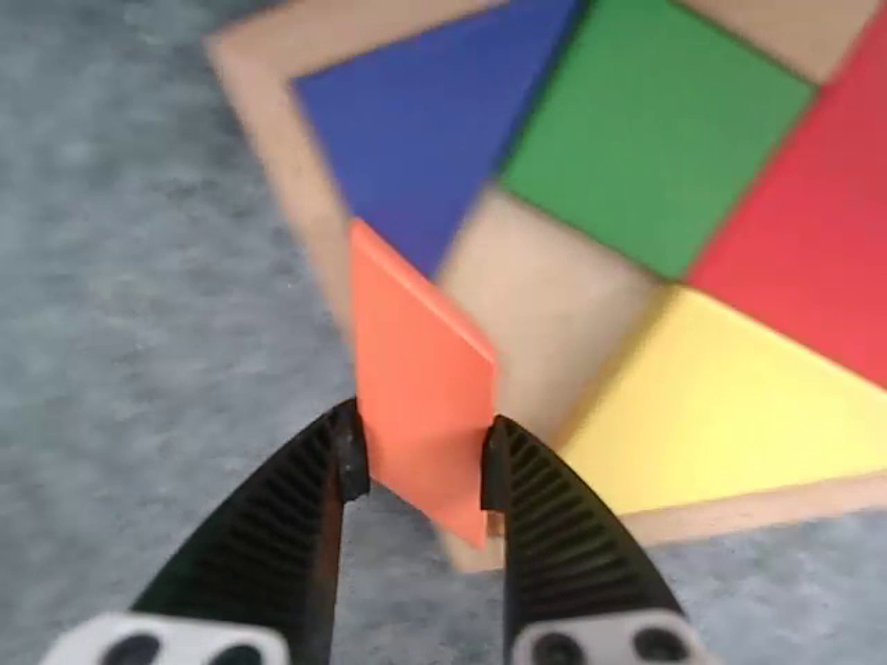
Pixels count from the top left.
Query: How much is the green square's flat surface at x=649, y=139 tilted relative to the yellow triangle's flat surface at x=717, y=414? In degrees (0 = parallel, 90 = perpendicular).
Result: 1 degree
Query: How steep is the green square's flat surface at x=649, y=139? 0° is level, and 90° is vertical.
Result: 0 degrees
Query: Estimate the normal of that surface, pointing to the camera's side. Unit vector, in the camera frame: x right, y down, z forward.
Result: x=-0.06, y=0.45, z=-0.89
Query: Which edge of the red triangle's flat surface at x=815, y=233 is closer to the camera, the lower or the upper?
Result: Upper
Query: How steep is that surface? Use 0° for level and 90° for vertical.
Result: 2 degrees
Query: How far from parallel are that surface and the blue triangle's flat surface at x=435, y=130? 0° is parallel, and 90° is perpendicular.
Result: 3 degrees
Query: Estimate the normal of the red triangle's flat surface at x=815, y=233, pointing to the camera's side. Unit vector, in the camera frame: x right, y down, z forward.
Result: x=-0.04, y=0.43, z=-0.90
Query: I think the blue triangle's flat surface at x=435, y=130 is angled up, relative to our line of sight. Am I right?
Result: No
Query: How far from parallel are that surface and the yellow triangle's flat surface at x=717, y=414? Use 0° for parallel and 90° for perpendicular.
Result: 2 degrees
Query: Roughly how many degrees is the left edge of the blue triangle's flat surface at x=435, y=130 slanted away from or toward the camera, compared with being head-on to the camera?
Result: 4 degrees away
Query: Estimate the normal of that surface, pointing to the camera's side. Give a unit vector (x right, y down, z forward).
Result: x=-0.07, y=0.46, z=-0.88
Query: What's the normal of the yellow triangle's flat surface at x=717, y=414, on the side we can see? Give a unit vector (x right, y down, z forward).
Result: x=-0.06, y=0.44, z=-0.90
